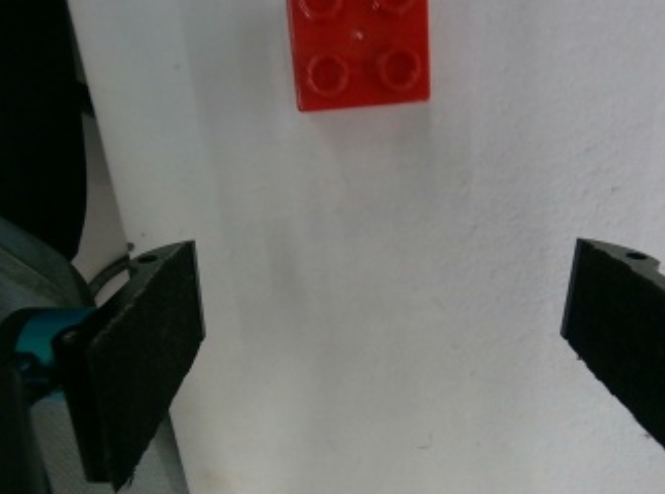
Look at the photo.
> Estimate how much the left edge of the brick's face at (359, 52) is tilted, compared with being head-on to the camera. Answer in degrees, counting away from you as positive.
-6
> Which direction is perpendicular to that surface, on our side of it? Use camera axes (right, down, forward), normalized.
(0.04, 0.29, -0.96)
